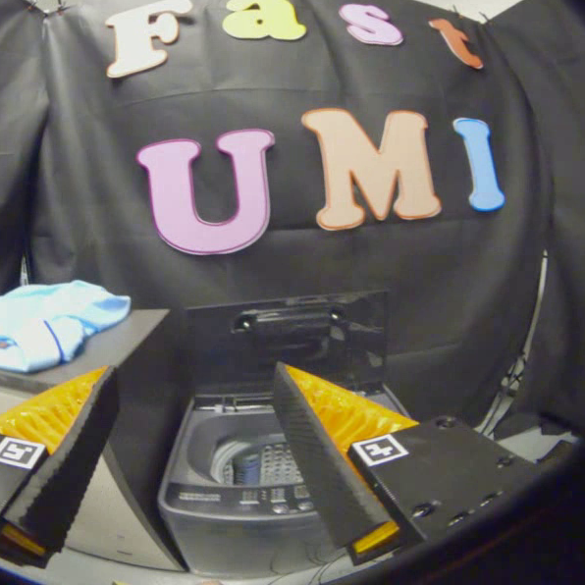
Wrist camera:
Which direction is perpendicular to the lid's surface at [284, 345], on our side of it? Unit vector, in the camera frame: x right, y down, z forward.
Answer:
(0.12, 0.18, -0.98)
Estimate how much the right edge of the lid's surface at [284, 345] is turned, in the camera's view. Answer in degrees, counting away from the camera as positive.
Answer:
5
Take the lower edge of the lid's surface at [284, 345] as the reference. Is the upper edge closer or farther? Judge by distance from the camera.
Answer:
closer
